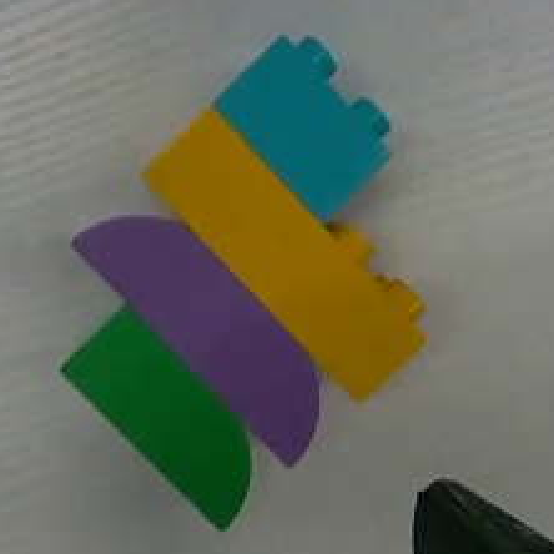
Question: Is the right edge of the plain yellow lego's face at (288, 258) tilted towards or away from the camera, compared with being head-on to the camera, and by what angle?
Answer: 8° away

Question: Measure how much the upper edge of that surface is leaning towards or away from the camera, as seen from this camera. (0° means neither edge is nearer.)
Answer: 3° towards

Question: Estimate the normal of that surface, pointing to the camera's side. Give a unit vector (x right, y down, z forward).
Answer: (0.12, 0.07, -0.99)

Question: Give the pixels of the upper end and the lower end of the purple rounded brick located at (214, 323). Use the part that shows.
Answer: (107, 207) and (321, 439)

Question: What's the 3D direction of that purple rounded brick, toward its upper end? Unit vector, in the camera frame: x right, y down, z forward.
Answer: (-0.67, -0.74, -0.13)

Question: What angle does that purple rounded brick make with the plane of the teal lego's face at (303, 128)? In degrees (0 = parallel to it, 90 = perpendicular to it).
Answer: 0°

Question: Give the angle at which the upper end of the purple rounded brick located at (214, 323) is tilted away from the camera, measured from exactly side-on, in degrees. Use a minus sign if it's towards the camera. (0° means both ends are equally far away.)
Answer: -7

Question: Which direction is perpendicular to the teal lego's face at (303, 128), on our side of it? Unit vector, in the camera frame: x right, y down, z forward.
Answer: (0.12, 0.06, -0.99)

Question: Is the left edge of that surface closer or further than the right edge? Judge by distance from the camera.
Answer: closer

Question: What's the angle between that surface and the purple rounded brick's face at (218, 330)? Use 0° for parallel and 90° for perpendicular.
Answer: 1°

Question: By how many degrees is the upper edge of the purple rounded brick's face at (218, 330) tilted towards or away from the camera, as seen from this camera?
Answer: 7° towards

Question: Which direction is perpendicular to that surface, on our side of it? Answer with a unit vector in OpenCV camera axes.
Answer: (0.12, 0.07, -0.99)

